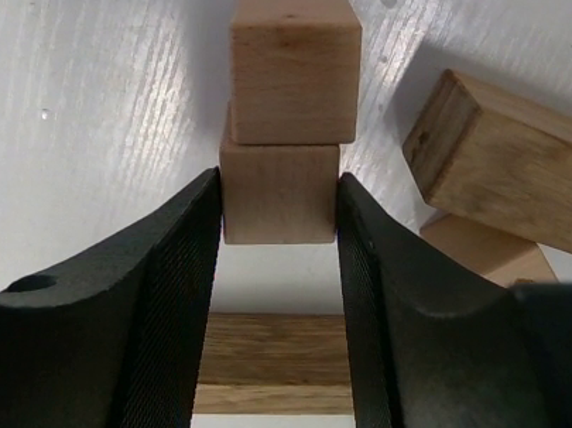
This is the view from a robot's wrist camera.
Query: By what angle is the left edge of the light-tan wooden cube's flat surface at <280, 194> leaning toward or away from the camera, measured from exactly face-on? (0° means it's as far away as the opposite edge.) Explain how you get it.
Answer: Normal (right, down, forward): x=0.01, y=0.56, z=-0.83
Result: 0°.
